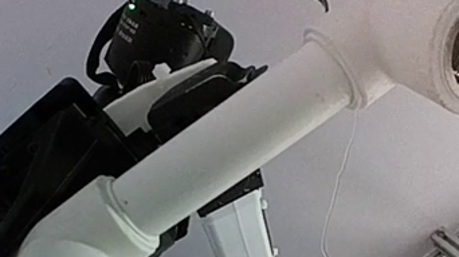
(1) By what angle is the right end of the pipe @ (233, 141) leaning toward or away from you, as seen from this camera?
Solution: 0 degrees.
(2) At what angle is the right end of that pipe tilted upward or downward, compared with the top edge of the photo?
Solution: Upward by 34 degrees.
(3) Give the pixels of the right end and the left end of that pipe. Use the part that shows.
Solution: (340, 68) and (125, 213)
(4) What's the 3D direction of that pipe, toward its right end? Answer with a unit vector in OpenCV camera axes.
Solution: x=0.83, y=-0.56, z=0.01
